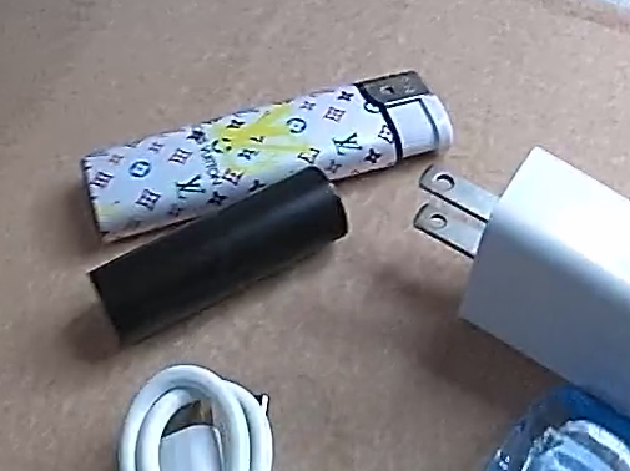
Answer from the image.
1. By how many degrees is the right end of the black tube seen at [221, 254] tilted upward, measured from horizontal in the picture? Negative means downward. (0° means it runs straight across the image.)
27
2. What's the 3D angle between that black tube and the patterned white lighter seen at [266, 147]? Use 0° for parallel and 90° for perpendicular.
12°
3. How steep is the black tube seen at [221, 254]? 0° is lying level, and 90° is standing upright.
1°
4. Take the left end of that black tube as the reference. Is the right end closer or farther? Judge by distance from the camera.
farther
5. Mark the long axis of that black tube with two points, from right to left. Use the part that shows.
[338, 195] and [105, 314]
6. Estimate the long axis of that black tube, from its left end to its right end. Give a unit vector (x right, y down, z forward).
x=0.85, y=-0.44, z=0.28
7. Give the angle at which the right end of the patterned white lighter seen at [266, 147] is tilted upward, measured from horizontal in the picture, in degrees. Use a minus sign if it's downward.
16
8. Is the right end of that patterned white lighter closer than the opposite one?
nope
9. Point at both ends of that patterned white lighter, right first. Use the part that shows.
[444, 101] and [89, 201]
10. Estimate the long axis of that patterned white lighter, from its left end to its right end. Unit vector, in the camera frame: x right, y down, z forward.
x=0.94, y=-0.28, z=0.18
